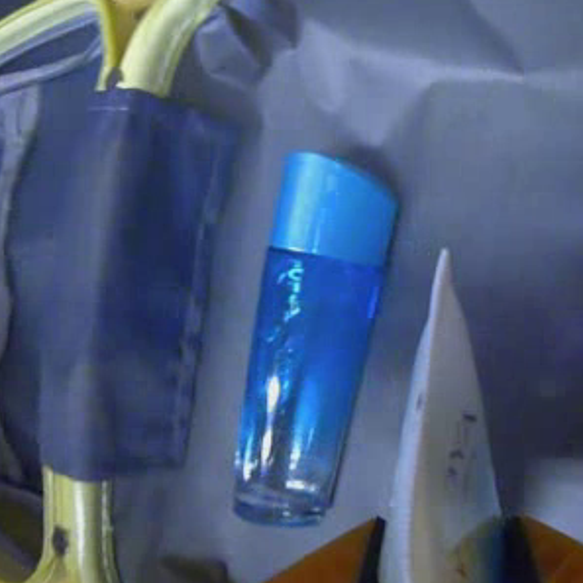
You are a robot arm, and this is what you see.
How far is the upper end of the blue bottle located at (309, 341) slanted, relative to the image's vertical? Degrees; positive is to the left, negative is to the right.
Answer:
-12
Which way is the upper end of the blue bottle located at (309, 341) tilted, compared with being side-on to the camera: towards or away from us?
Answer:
towards
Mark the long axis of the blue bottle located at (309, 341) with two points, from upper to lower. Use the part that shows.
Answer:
(350, 159) and (275, 524)
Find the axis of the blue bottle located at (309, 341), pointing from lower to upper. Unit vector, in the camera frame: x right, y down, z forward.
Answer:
[0.18, -0.97, -0.14]
